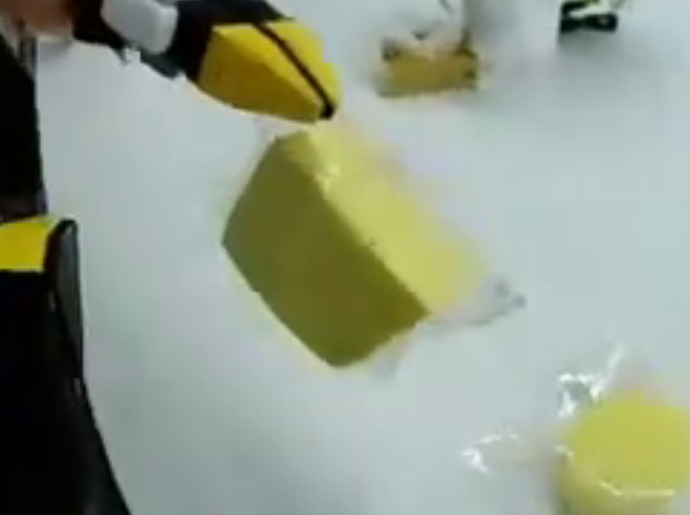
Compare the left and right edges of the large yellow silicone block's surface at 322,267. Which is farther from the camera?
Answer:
The left edge
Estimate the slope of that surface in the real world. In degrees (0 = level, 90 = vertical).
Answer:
76 deg
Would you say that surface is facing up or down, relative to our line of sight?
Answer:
Down
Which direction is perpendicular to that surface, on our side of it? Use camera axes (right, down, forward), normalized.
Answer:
x=-0.59, y=0.35, z=-0.73
